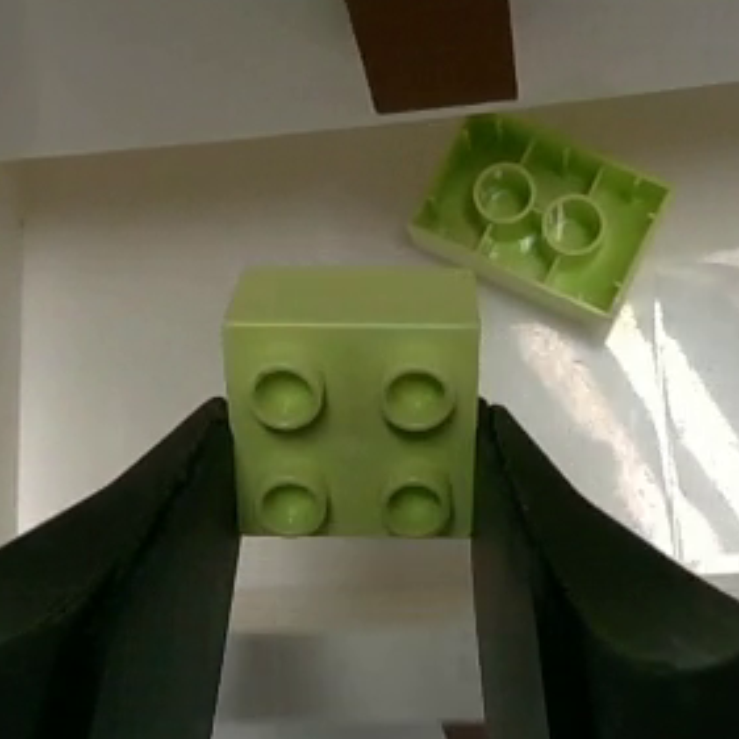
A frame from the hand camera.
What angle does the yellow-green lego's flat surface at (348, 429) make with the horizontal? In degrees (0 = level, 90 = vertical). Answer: 32 degrees
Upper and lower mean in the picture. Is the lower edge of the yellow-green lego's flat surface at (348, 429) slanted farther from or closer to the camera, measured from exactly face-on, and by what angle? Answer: farther from the camera by 29 degrees
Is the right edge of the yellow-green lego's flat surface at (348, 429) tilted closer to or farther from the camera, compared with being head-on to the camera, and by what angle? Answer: closer to the camera by 2 degrees
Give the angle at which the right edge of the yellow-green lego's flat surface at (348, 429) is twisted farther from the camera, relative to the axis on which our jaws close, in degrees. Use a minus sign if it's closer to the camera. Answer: 1
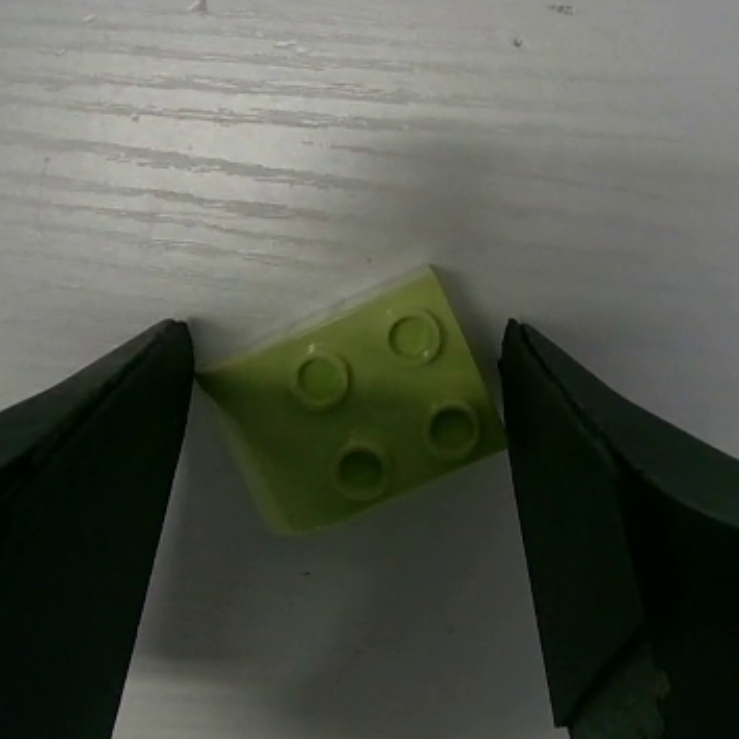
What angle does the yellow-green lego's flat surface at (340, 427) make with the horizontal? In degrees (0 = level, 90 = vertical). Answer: 6 degrees
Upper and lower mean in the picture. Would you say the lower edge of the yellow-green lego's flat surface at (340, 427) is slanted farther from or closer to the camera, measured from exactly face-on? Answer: farther from the camera
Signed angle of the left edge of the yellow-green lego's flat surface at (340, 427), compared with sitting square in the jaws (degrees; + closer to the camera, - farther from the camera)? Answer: -3
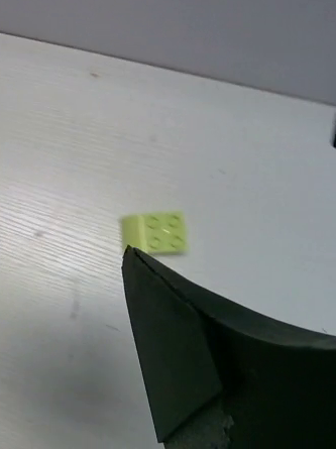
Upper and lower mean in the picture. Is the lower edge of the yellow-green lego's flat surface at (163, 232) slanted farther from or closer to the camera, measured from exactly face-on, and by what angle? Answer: closer to the camera by 5 degrees
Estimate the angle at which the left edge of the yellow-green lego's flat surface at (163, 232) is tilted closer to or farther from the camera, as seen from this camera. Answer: closer to the camera by 7 degrees
